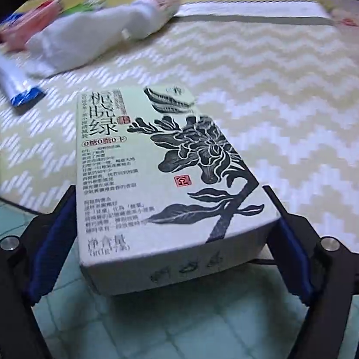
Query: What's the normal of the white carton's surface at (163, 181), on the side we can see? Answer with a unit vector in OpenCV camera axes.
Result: x=0.04, y=-0.67, z=-0.74
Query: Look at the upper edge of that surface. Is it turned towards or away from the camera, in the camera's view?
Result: Away.
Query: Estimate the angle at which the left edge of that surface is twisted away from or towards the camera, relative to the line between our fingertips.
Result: 0 degrees.
